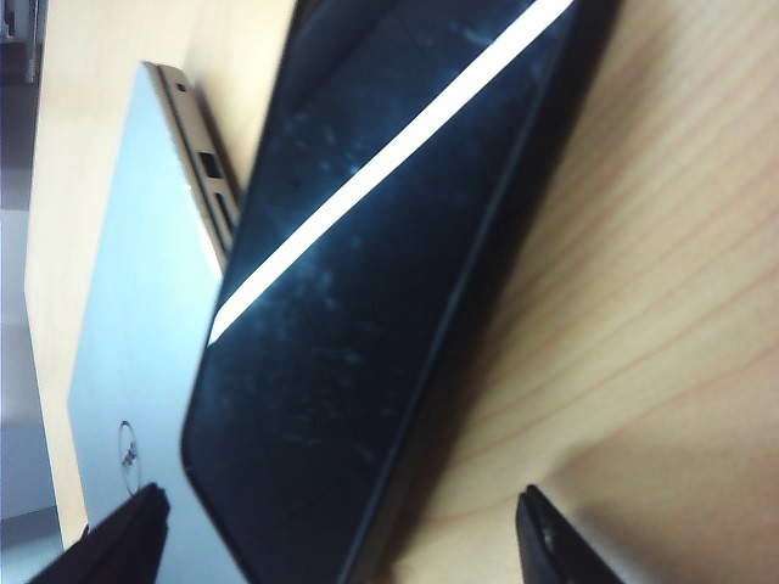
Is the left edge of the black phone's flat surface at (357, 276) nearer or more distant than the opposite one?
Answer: more distant
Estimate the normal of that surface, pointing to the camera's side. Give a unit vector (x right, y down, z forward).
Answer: (-0.69, -0.01, -0.73)
